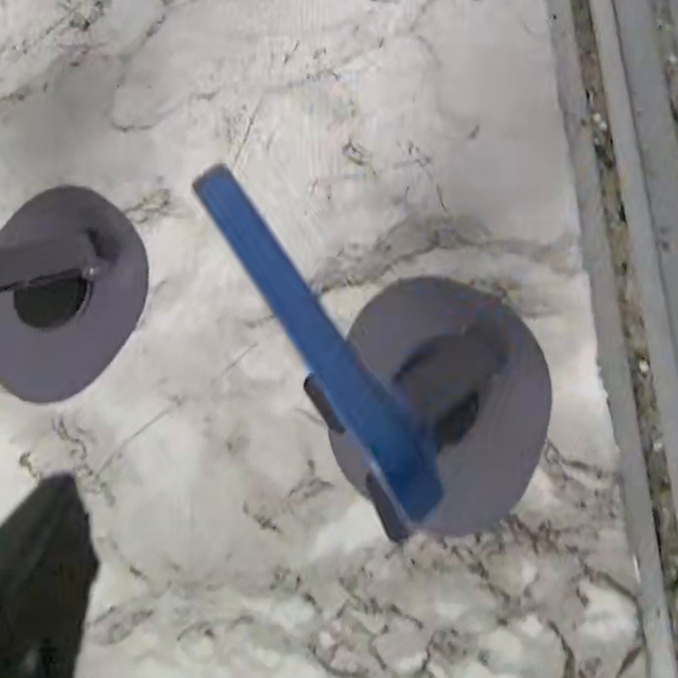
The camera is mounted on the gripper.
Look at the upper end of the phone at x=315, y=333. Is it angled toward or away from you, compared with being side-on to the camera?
away
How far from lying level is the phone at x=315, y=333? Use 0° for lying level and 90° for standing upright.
1 deg
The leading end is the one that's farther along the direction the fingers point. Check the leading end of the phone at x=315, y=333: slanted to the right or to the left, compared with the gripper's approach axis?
left
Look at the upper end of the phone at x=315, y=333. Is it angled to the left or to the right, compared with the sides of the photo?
left
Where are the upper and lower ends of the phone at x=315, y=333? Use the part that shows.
x=204, y=173 and x=436, y=509
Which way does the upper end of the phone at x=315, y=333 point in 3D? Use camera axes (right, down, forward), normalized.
(-0.61, -0.77, 0.17)
